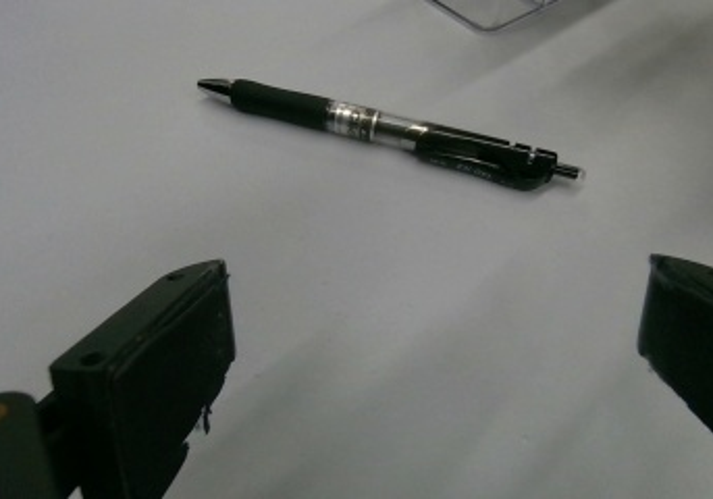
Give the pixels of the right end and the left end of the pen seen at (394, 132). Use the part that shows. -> (581, 181) and (198, 82)
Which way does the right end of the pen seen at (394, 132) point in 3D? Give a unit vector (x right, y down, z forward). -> [0.94, 0.28, -0.19]
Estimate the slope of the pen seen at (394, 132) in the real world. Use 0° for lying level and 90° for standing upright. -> 0 degrees.
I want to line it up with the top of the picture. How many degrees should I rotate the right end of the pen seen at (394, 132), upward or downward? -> Turn it 15 degrees upward.
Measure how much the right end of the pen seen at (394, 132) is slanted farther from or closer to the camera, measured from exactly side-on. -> 12 degrees closer to the camera.
